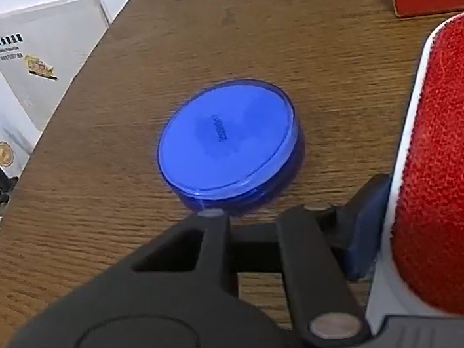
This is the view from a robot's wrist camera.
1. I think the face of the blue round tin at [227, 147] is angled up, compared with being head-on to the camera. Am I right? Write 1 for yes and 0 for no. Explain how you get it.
Normal (right, down, forward): [-0.34, -0.59, -0.73]
Result: 1
